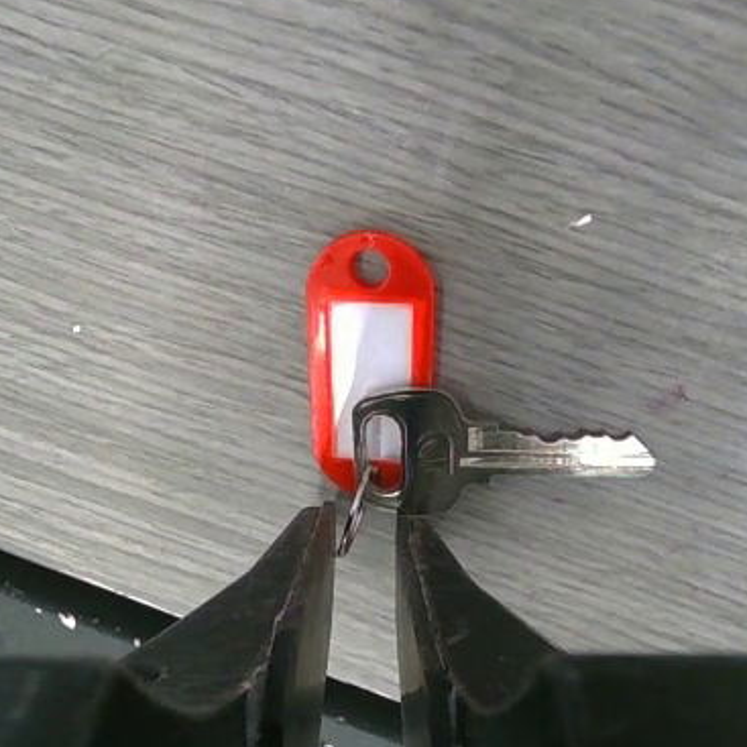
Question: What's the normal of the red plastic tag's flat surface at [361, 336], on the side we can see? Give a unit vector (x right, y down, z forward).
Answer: [-0.19, 0.32, -0.93]

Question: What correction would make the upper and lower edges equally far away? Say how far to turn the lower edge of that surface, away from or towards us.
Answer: turn it towards us by 16°

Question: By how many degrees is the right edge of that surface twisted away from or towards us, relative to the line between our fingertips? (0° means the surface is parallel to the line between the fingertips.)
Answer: towards us by 10°

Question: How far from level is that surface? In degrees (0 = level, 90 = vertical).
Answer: 1°

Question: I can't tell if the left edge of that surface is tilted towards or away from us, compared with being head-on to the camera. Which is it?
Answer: away from us

